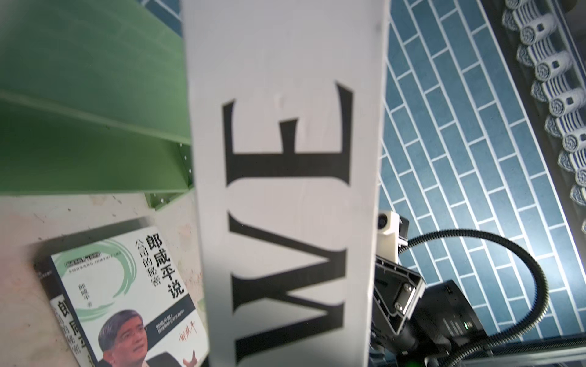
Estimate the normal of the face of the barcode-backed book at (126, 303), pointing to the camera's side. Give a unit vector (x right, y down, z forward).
(0.84, -0.43, -0.33)
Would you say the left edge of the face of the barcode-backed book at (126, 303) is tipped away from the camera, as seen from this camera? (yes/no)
No
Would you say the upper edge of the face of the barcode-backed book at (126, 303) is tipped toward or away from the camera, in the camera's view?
Away
